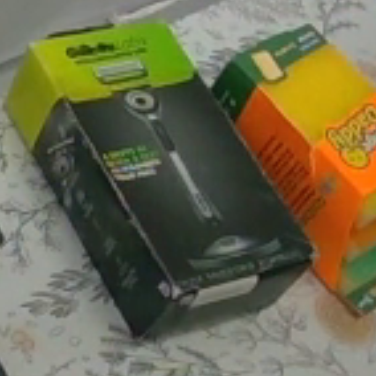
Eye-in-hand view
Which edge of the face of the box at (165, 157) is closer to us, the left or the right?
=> Left.
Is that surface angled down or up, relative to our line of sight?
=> Up.
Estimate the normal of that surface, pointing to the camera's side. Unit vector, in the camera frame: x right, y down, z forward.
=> [0.39, -0.55, -0.73]
